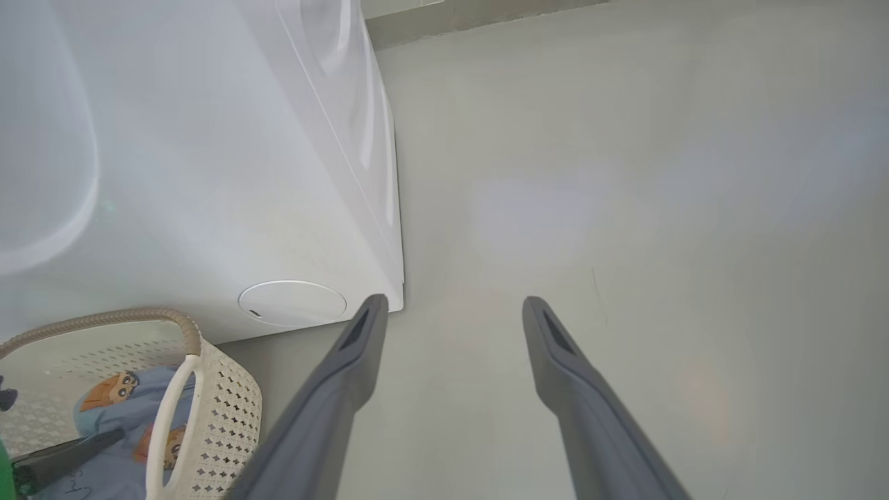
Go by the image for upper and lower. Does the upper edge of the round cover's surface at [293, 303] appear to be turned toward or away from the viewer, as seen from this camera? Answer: Toward the viewer
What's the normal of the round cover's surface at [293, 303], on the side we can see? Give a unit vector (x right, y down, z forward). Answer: (0.11, 0.82, -0.56)
